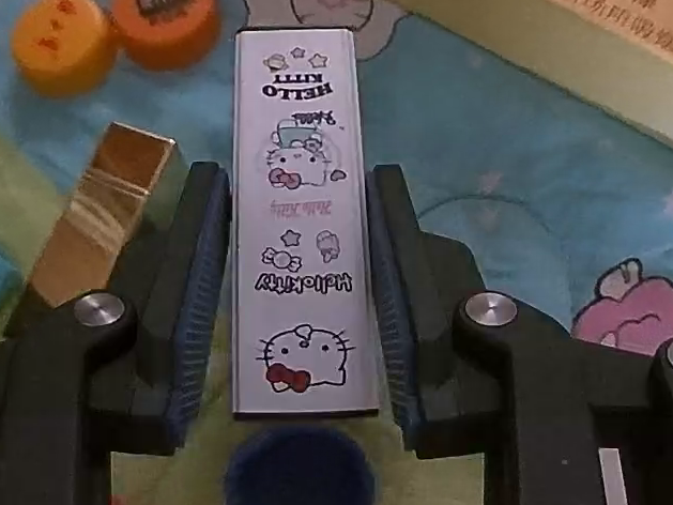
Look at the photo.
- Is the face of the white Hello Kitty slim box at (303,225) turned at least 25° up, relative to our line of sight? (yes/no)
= no
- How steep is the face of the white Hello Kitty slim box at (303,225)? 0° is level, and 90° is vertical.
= 6°
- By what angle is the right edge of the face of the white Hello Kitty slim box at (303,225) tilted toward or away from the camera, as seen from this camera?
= toward by 5°
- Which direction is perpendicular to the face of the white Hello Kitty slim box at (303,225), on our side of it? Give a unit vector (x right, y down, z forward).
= x=-0.04, y=-0.20, z=-0.98
